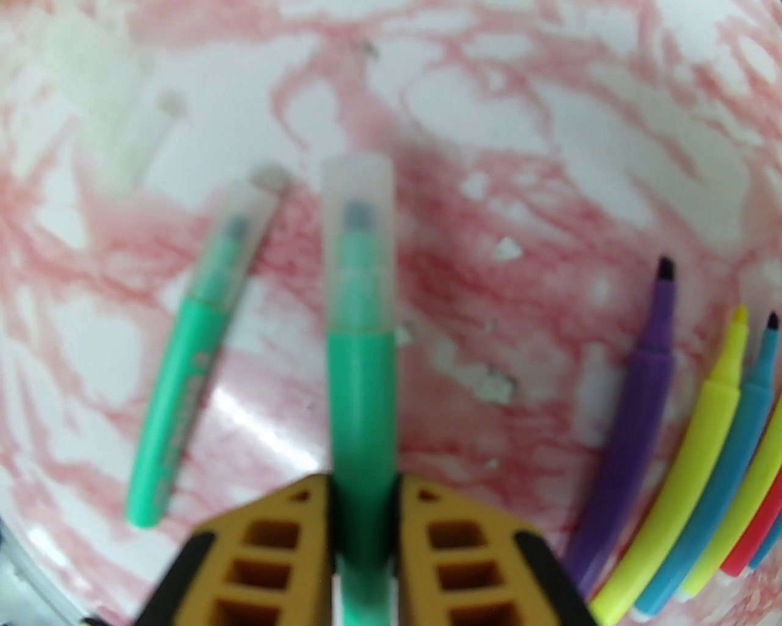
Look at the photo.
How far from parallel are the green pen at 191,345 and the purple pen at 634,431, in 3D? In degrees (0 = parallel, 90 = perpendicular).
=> 17 degrees
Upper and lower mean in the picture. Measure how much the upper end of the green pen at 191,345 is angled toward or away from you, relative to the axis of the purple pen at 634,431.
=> toward me by 6 degrees
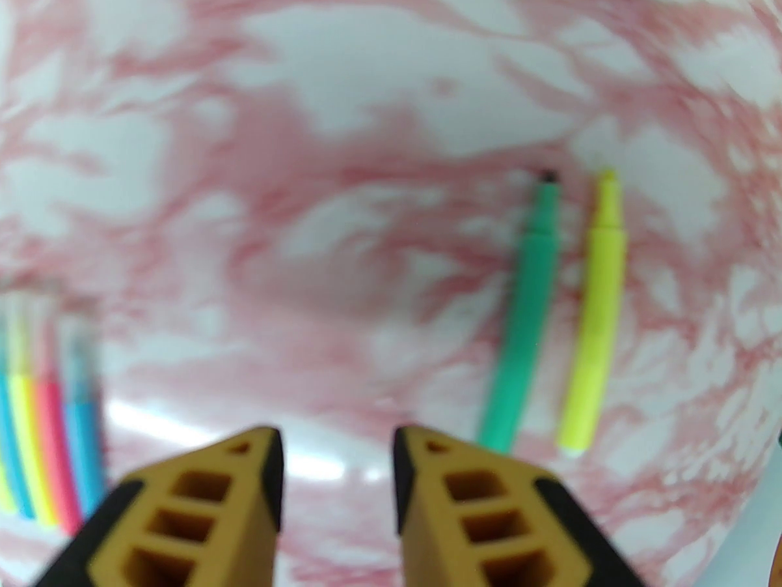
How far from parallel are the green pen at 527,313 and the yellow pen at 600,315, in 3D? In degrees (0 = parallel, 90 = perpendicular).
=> 4 degrees
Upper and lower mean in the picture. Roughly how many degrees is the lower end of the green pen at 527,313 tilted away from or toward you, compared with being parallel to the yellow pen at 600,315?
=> toward me by 1 degree
